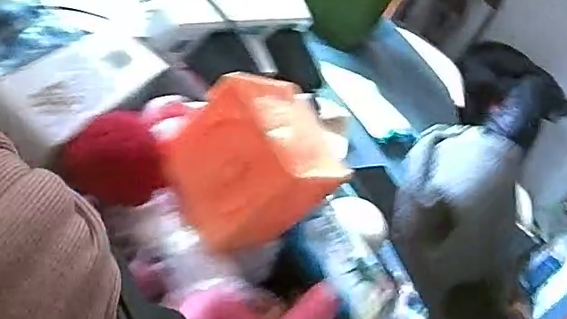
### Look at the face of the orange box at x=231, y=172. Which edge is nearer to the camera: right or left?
right

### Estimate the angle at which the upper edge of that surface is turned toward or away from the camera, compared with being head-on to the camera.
away by 4 deg

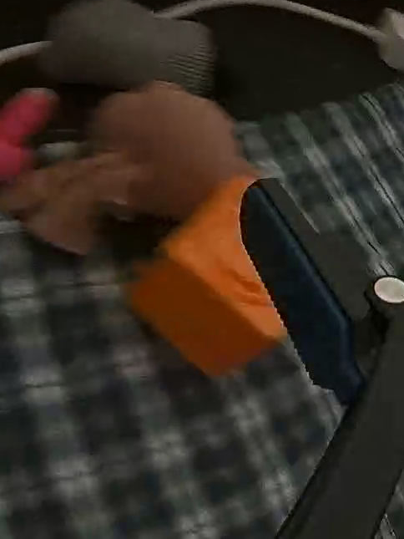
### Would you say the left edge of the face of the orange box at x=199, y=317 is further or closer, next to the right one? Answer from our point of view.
further

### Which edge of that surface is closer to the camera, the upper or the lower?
upper

